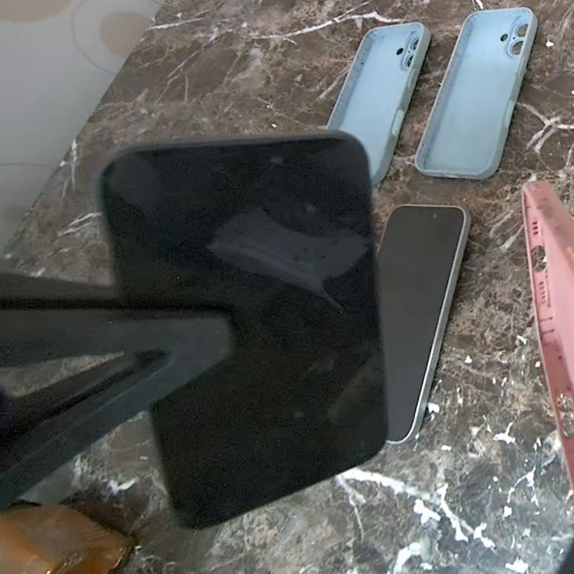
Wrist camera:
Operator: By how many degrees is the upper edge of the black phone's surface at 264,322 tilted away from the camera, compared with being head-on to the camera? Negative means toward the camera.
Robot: -31
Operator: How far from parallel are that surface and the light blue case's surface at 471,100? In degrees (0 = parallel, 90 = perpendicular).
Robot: 68°
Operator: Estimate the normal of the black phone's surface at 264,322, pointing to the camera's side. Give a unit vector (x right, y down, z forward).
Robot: x=0.04, y=0.47, z=-0.88
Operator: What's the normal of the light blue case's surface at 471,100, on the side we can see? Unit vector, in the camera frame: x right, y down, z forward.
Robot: x=-0.77, y=-0.23, z=-0.59
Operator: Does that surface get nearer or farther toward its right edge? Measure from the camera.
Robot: Nearer
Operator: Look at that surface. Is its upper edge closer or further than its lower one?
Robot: Further
